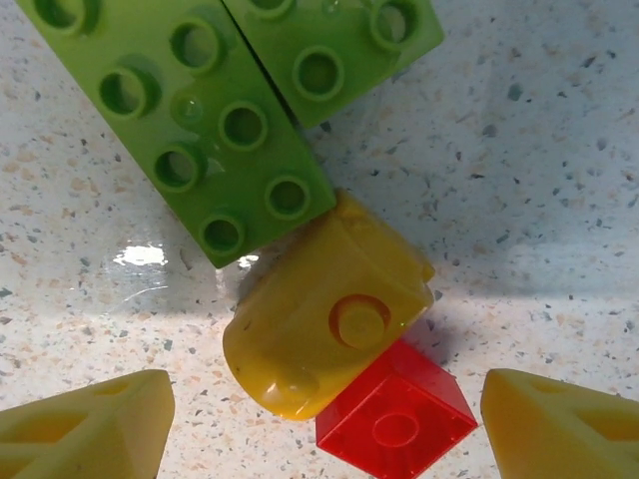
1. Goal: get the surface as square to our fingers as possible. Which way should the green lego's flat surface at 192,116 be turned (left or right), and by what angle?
Turn it left by 1°.
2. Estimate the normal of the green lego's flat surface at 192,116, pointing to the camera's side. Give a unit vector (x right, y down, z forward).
(0.01, 0.35, -0.94)
